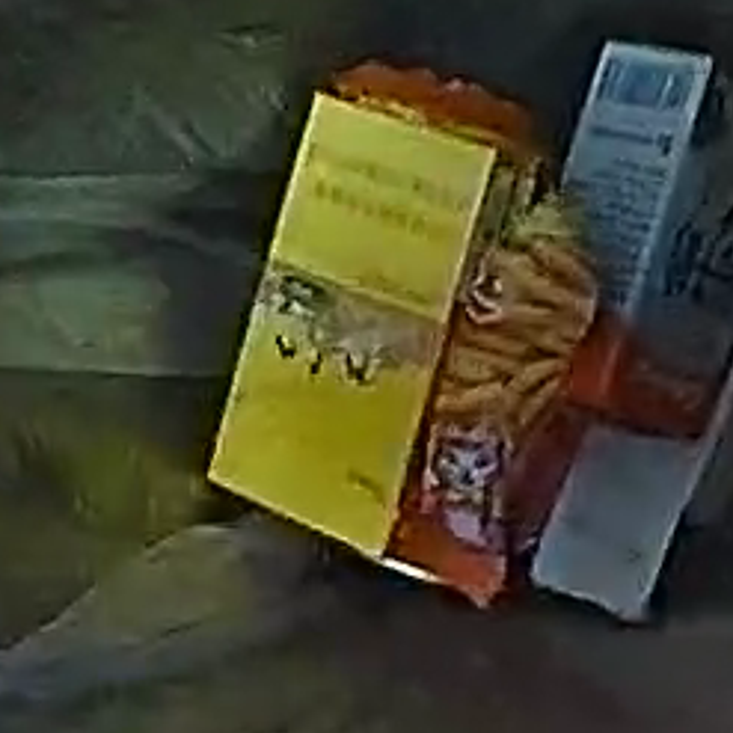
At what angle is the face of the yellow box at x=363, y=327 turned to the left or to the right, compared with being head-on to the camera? 31 deg left
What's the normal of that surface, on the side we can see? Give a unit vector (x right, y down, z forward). (-0.52, 0.00, -0.86)
